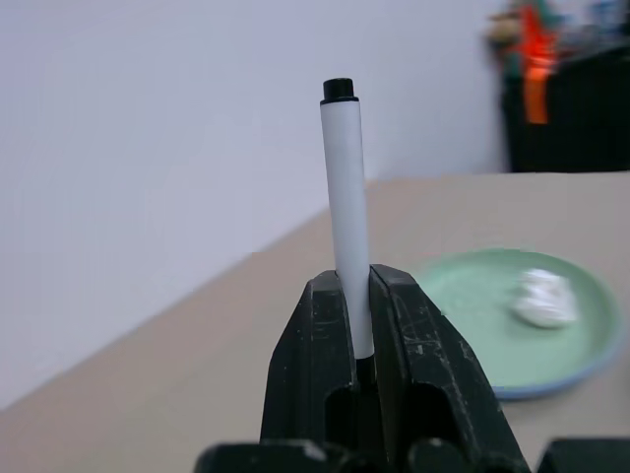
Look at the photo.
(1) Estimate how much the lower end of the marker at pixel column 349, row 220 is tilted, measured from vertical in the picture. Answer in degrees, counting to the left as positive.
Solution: -5
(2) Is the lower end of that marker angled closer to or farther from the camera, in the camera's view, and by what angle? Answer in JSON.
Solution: {"direction": "farther", "degrees": 9}
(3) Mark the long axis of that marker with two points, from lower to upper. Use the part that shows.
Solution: column 362, row 359 and column 336, row 78
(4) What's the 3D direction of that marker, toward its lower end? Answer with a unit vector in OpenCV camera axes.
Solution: (0.11, 0.98, 0.17)
